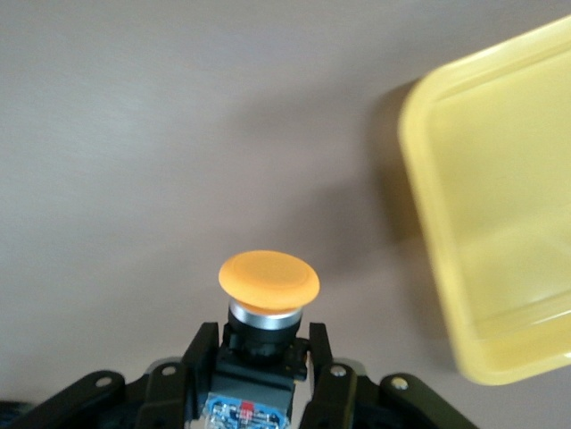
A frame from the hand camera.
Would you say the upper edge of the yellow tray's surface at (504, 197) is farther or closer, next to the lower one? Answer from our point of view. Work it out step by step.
Normal (right, down, forward): x=0.05, y=0.31, z=-0.95
Result: Closer

